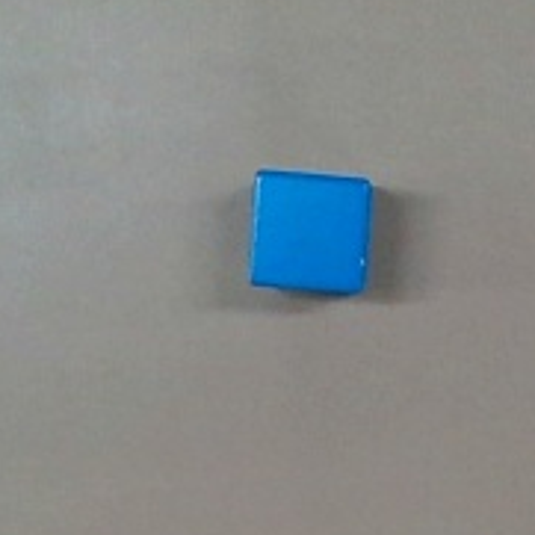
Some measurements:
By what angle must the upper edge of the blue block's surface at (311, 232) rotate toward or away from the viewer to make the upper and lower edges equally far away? turn it 2° away from the viewer
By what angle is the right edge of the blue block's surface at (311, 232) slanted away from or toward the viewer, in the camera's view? 6° toward the viewer
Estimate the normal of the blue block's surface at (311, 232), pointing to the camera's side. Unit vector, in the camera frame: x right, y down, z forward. x=-0.13, y=0.07, z=-0.99
